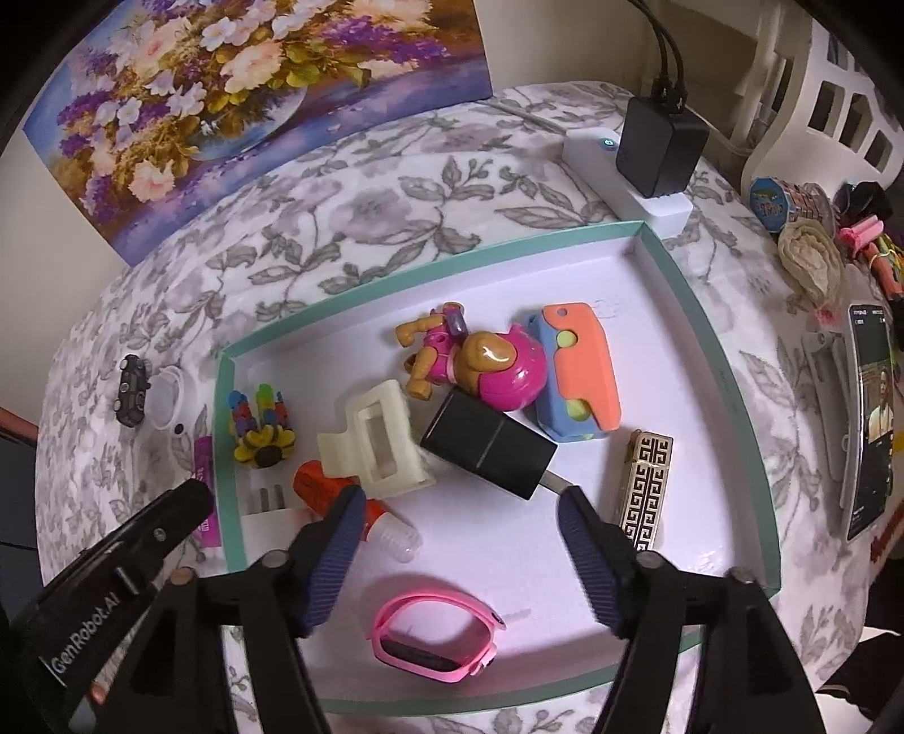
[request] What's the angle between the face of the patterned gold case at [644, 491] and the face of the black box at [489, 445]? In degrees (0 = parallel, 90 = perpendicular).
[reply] 7°
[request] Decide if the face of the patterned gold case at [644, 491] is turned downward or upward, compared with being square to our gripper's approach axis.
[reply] Upward
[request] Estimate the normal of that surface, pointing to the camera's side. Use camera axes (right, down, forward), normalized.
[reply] x=-0.19, y=-0.38, z=-0.90
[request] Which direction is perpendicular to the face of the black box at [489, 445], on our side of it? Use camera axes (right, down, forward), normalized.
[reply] x=-0.07, y=-0.34, z=-0.94
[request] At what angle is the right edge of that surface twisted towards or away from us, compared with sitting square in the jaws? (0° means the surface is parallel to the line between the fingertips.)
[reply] Towards us by 3°
